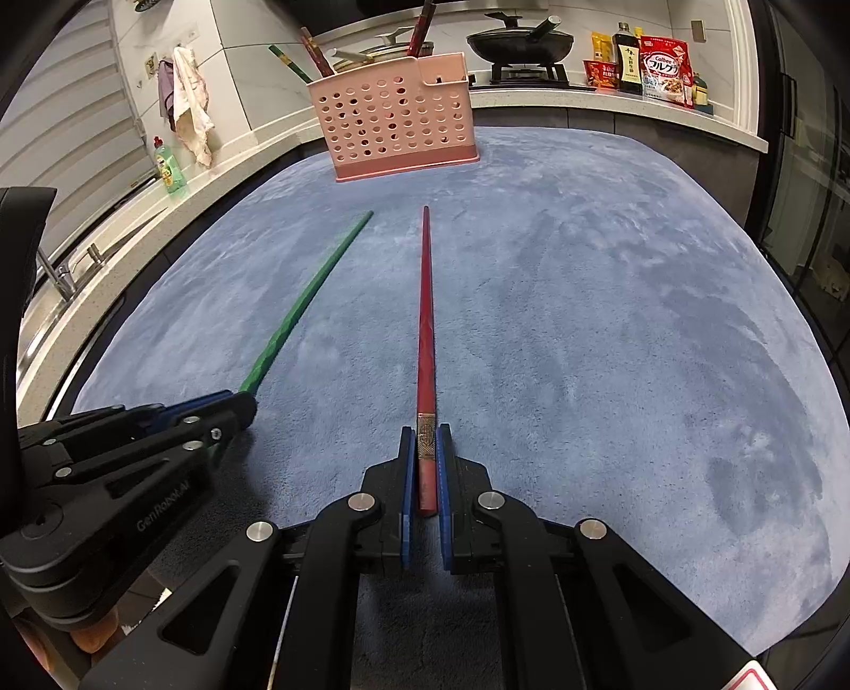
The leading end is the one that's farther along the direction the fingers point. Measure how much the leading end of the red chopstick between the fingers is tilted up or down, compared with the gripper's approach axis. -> 33 degrees up.
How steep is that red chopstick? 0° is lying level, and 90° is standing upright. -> 2 degrees.
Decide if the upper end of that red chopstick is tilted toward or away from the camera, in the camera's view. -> Away from the camera.
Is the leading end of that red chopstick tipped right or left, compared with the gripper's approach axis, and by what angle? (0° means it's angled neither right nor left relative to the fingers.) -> 0 degrees.
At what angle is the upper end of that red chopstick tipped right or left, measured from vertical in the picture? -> 0 degrees.
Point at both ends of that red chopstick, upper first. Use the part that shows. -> x=426, y=206 and x=426, y=516
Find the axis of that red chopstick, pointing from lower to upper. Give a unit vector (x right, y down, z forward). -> (0.00, -0.72, 0.69)
